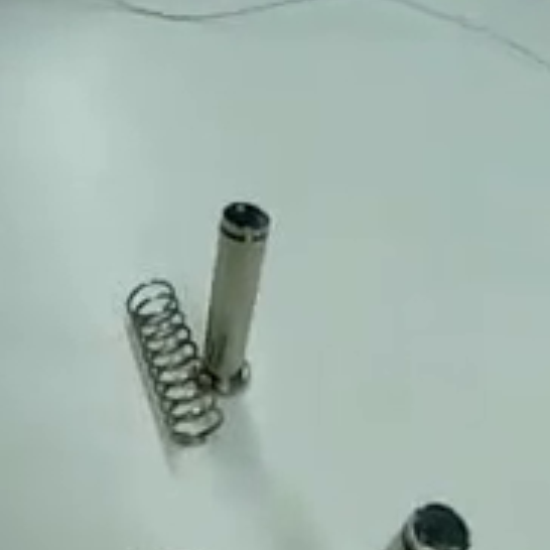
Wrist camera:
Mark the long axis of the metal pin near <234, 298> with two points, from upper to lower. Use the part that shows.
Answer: <246, 203> and <221, 394>
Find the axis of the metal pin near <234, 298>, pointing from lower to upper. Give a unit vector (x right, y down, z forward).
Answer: [0.14, -0.74, -0.66]
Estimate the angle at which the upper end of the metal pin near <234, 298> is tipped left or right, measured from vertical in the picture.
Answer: right by 8°
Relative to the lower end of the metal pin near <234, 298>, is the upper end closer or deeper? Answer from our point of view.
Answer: closer
